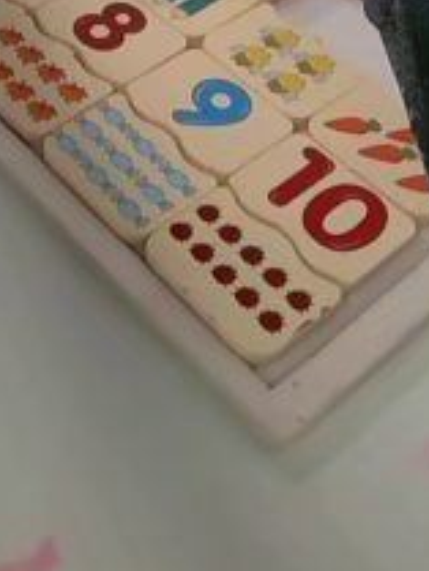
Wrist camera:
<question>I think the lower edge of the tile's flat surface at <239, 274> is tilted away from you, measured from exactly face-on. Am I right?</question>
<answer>No</answer>
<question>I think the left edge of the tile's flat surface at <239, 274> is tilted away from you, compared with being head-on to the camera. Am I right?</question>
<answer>No</answer>
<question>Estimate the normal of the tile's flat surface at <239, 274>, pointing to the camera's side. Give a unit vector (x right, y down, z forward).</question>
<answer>(0.14, -0.50, -0.85)</answer>
